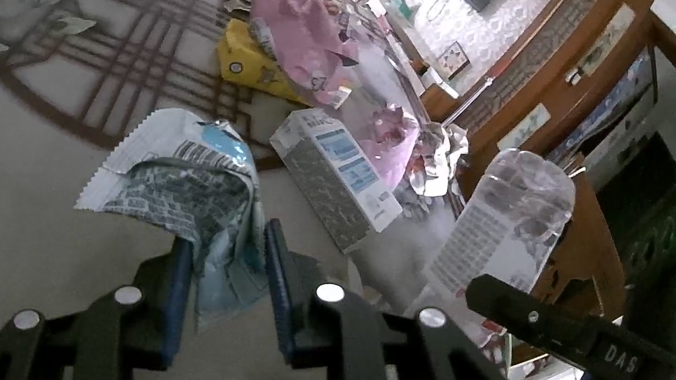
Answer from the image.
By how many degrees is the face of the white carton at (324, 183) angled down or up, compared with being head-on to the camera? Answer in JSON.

{"direction": "down", "degrees": 20}

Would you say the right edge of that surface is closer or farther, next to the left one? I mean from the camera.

Closer

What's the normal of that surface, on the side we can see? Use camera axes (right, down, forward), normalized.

x=-0.55, y=0.29, z=-0.78

